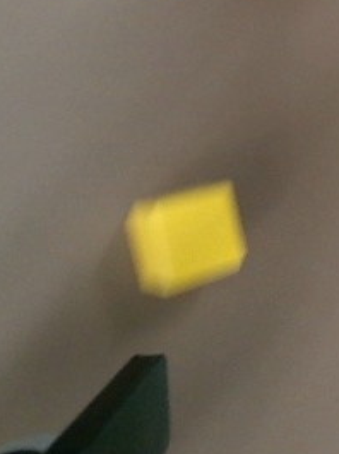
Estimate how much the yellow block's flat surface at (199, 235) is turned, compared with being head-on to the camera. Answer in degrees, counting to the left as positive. -22
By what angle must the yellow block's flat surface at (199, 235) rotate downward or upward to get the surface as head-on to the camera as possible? turn it up by 1°
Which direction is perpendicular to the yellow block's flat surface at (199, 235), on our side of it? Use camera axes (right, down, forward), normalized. [0.33, 0.01, -0.94]
